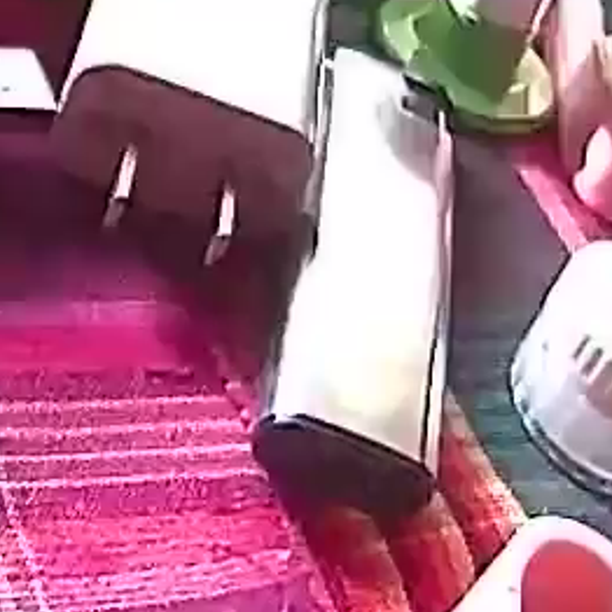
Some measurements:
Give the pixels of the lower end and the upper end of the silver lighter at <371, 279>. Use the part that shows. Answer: <331, 498> and <400, 58>
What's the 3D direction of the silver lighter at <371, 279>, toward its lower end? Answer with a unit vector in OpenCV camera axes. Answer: (-0.15, 0.64, -0.76)
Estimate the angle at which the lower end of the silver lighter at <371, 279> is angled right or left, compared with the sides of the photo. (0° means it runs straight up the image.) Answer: Left by 9 degrees
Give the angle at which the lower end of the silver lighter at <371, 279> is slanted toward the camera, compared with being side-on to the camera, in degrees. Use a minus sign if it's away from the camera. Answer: 52
